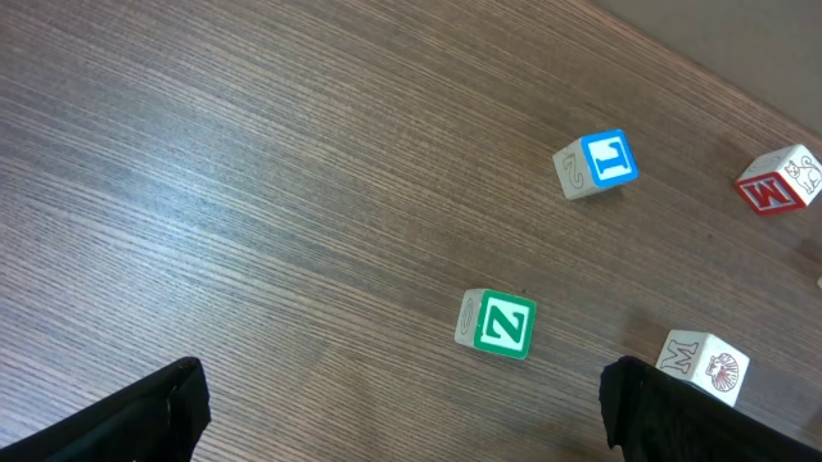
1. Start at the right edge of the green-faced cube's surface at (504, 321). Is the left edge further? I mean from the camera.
No.
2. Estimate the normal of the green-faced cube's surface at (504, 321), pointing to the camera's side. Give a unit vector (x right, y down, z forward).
(0.13, -0.19, -0.97)
